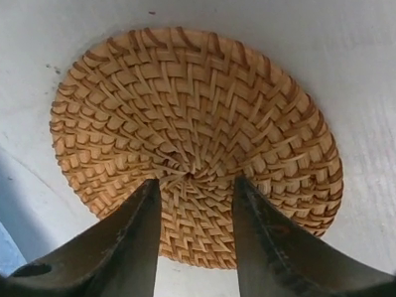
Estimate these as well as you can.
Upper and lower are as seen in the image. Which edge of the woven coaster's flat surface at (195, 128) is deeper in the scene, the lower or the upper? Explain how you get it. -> Normal (right, down, forward): (-0.27, 0.48, -0.83)
Result: lower
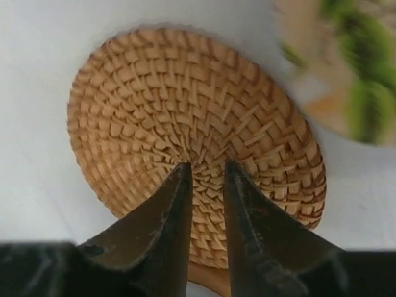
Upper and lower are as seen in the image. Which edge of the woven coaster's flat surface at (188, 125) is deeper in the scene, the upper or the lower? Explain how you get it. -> Normal (right, down, forward): (-0.40, 0.51, -0.76)
Result: lower
